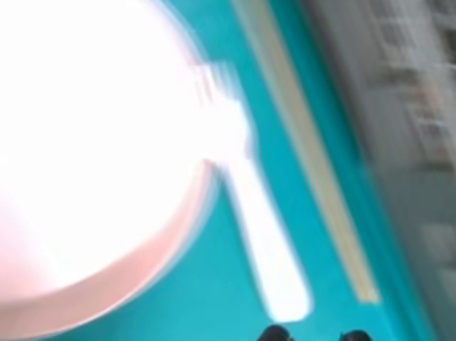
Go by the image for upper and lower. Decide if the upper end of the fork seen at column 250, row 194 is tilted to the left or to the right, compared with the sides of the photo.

to the left

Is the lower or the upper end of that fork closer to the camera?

the upper end

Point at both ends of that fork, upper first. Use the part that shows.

column 208, row 65 and column 292, row 322

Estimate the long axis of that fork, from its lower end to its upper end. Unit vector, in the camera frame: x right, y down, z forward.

x=-0.31, y=-0.95, z=-0.11

